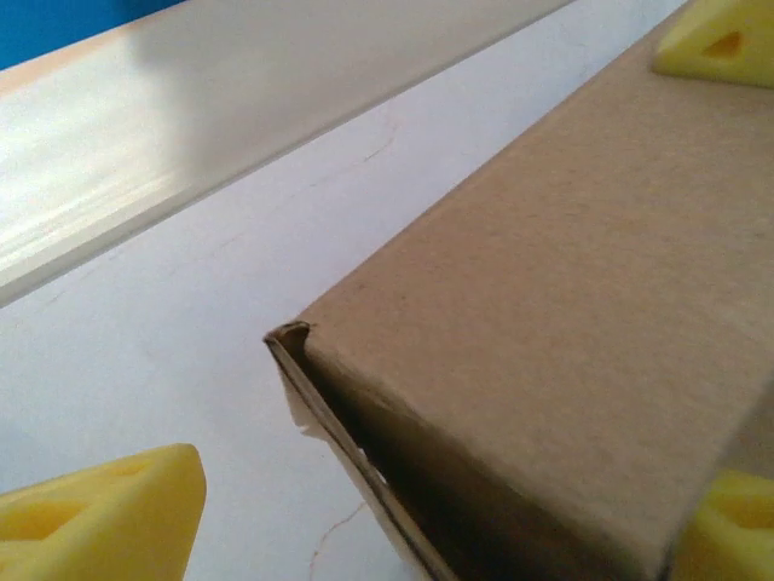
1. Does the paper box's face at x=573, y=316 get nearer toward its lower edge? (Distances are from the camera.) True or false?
True
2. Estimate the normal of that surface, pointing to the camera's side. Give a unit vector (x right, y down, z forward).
(-0.29, -0.61, -0.74)
